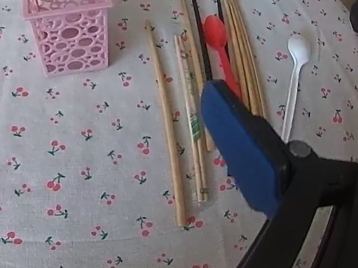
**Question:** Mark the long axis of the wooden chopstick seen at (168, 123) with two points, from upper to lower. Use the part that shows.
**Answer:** (147, 20) and (183, 226)

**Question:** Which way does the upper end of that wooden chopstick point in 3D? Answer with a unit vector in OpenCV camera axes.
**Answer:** x=-0.19, y=-0.92, z=0.35

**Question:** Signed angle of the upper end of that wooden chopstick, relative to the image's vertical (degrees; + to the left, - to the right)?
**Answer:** 10

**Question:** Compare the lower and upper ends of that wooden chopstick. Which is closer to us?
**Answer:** lower

